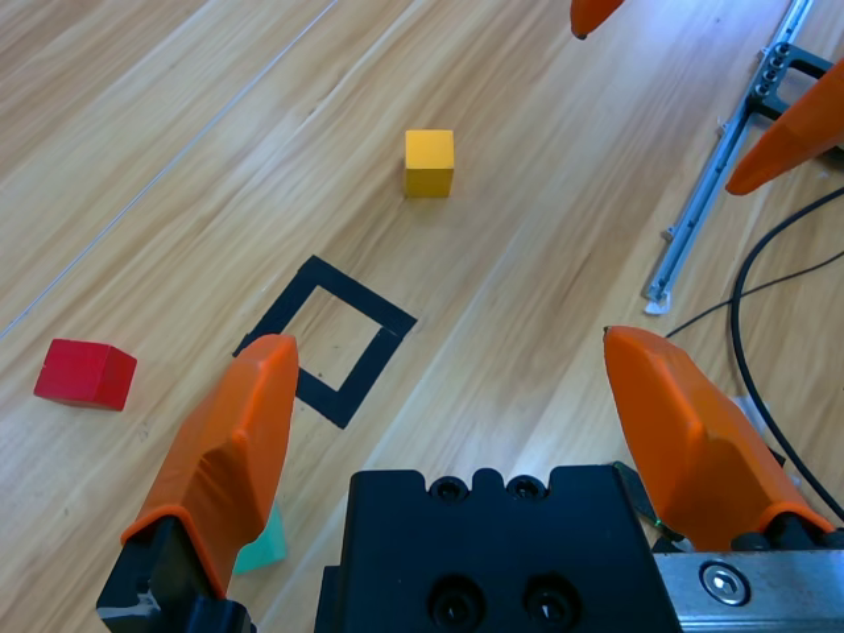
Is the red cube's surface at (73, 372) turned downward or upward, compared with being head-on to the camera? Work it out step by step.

Normal (right, down, forward): [0.07, -0.28, -0.96]
Result: up

